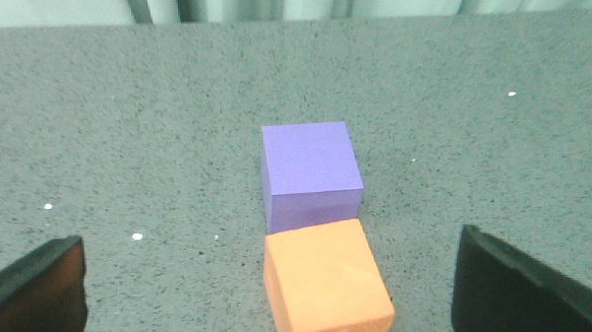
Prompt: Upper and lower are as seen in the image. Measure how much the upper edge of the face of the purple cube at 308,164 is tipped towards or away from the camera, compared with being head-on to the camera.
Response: 39 degrees away

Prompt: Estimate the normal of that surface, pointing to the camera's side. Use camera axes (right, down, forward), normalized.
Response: (0.05, -0.62, -0.78)

